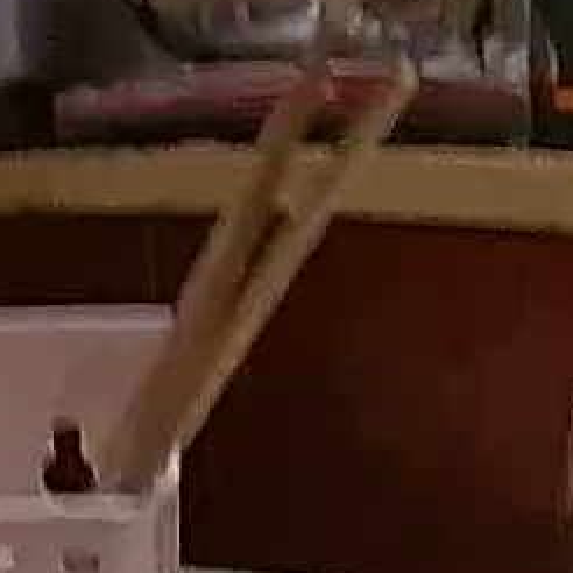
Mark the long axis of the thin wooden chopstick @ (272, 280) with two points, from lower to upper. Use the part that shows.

(135, 503) and (411, 61)

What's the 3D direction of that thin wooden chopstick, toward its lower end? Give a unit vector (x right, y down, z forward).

(-0.48, 0.77, 0.43)

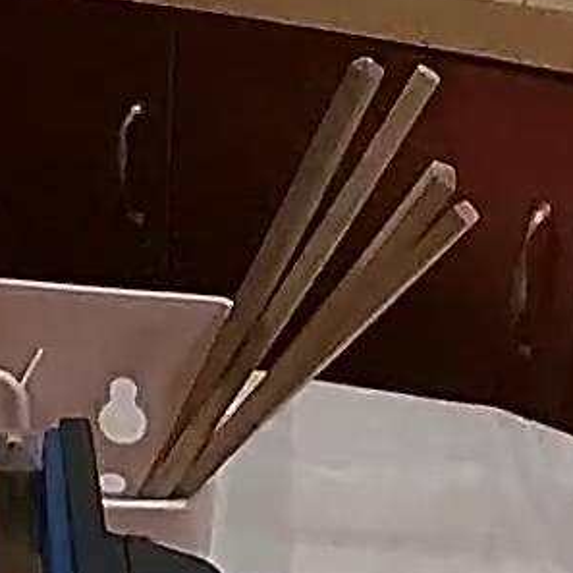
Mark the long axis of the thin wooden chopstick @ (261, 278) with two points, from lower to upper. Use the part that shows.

(142, 492) and (374, 59)

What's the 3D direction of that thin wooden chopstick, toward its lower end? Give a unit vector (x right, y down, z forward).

(-0.39, 0.70, 0.60)

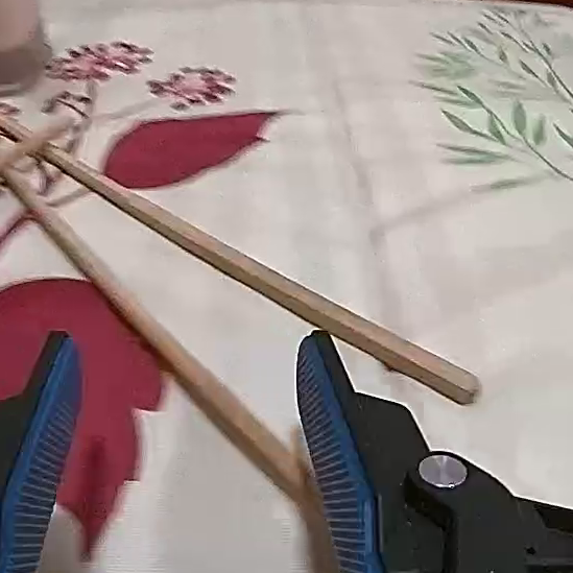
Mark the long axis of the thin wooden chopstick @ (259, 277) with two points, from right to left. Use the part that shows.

(476, 396) and (43, 152)

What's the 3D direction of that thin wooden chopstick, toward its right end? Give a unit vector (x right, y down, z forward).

(0.77, 0.43, -0.46)

